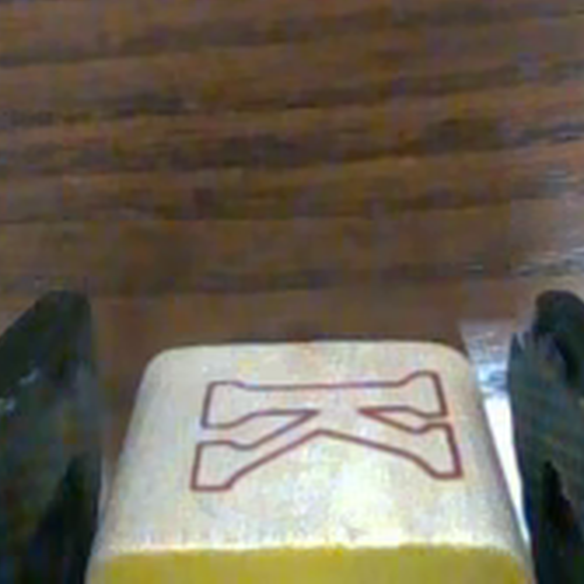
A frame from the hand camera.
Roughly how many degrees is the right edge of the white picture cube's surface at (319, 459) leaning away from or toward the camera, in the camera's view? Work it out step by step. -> Normal (right, down, forward): (-0.05, -0.91, -0.40)
Result: 5 deg toward
